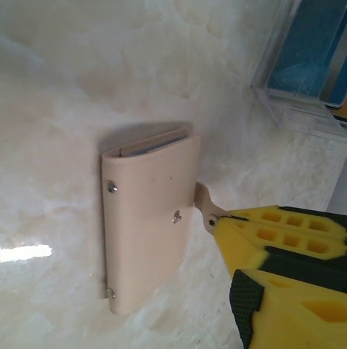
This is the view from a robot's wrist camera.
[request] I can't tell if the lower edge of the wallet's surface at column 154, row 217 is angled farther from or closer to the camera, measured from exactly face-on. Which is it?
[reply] Farther from the camera.
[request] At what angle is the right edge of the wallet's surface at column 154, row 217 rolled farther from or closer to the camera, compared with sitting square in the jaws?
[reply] Farther from the camera by 45 degrees.
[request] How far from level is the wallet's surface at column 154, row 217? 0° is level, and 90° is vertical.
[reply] 5 degrees.
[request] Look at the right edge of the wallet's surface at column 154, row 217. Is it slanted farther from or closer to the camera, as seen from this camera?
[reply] Farther from the camera.
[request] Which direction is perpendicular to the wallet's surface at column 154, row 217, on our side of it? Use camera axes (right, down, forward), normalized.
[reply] (0.82, 0.31, -0.49)
